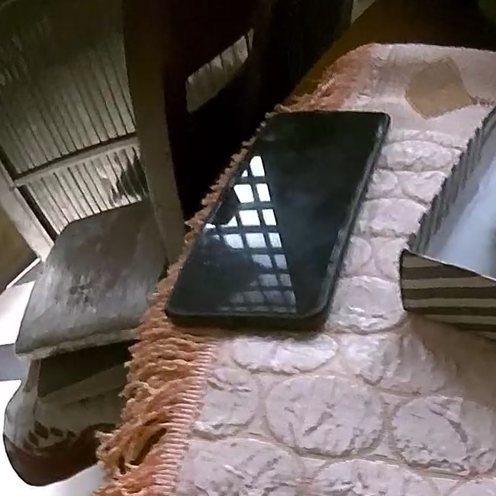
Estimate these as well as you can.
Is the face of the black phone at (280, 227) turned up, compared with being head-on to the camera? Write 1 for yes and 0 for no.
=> 1
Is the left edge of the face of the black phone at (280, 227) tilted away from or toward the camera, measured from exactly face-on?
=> away
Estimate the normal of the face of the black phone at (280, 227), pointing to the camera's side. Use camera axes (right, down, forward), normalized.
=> [-0.26, -0.67, -0.69]
